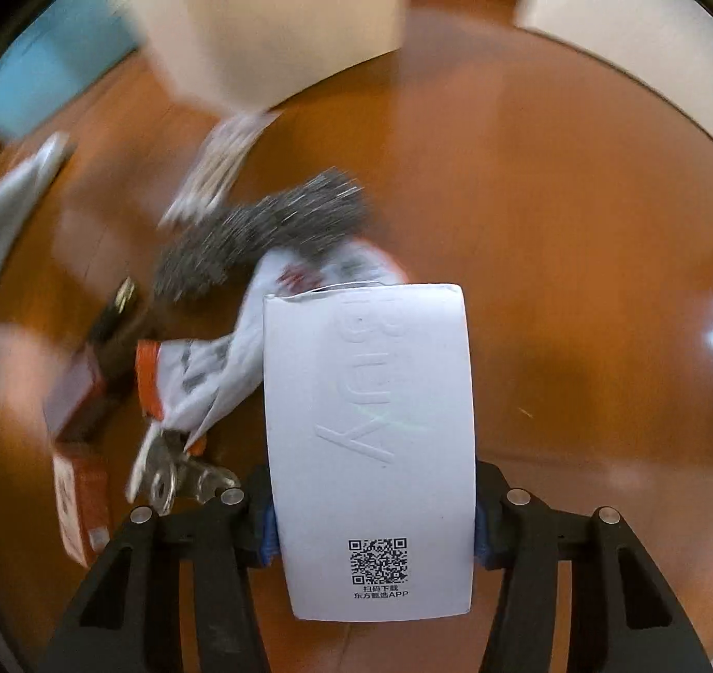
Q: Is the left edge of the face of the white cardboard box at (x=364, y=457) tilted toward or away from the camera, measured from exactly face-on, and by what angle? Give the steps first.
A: Normal (right, down, forward): [-0.06, -0.23, -0.97]
Result: 2° away
